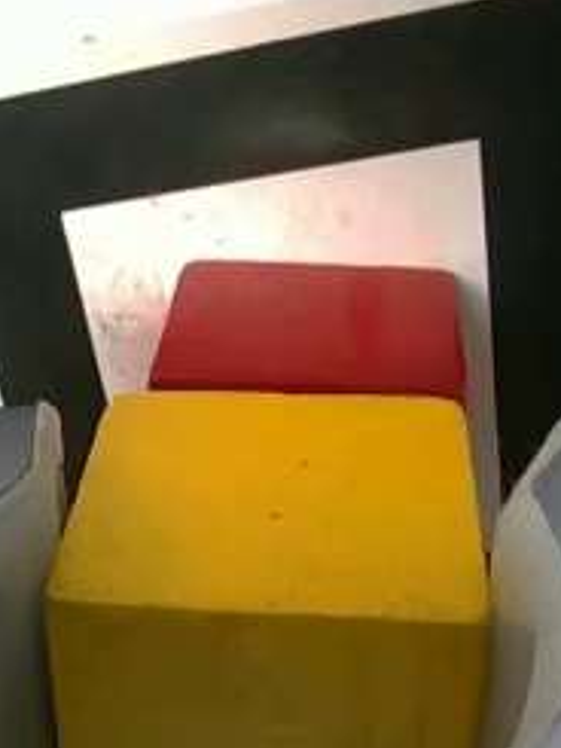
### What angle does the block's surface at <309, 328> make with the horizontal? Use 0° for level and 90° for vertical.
89 degrees

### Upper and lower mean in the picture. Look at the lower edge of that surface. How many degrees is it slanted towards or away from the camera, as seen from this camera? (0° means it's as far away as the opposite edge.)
towards the camera by 64 degrees

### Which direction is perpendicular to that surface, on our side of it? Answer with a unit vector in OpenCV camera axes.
[0.04, -0.88, -0.47]

